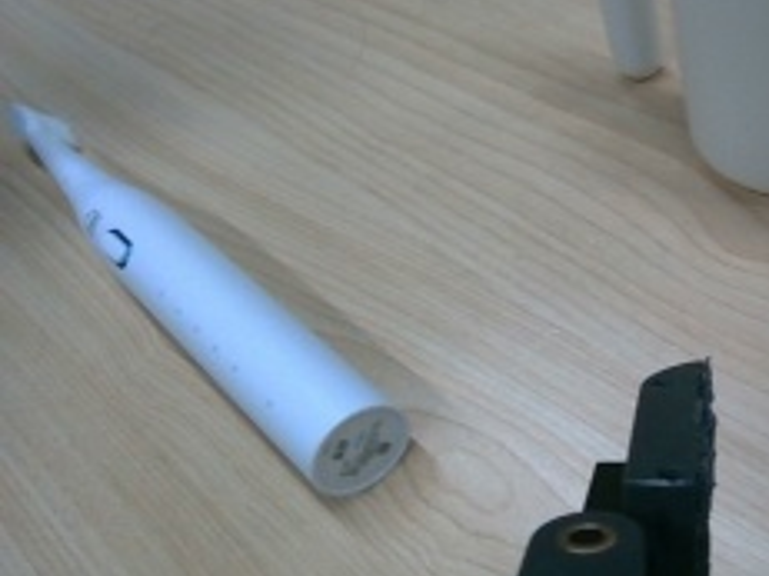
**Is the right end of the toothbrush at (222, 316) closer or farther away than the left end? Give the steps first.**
Ends: right (384, 474); left (7, 110)
Axis, left to right (right, down, forward): [0.52, 0.44, -0.73]
Result: Closer

